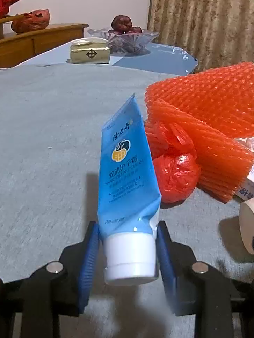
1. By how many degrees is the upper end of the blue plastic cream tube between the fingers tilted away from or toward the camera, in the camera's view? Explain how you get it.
Ends: upper (x=124, y=95); lower (x=131, y=285)
Axis, lower to upper (right, down, forward): x=-0.03, y=-0.78, z=0.62
Result: away by 41°
